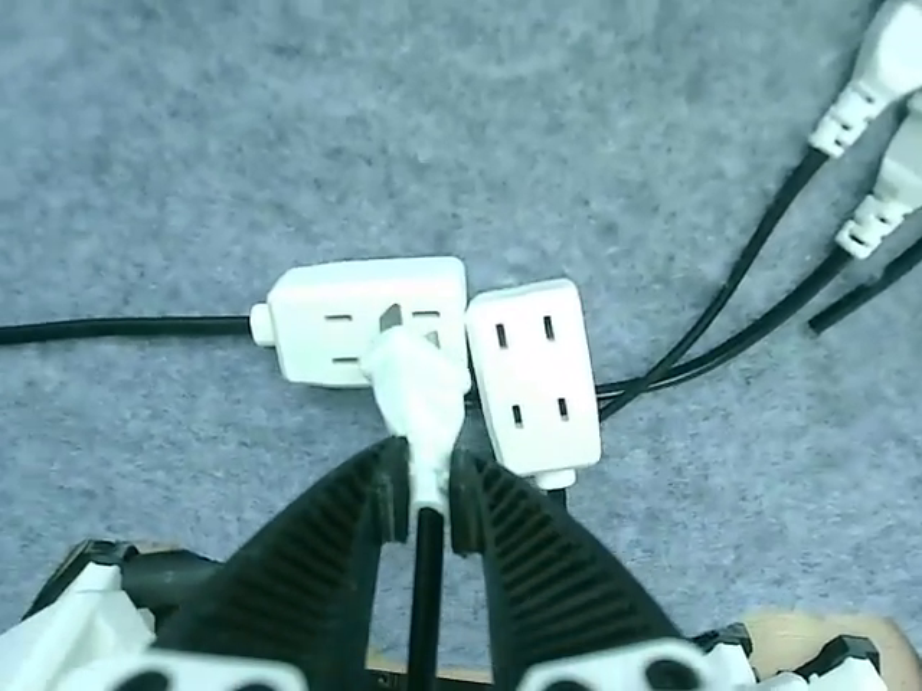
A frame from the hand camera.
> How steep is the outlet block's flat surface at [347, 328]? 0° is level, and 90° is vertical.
3°.
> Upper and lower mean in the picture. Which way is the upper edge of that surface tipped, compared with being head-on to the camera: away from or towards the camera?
Towards.
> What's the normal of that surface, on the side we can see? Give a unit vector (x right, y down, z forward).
x=0.02, y=0.39, z=-0.92
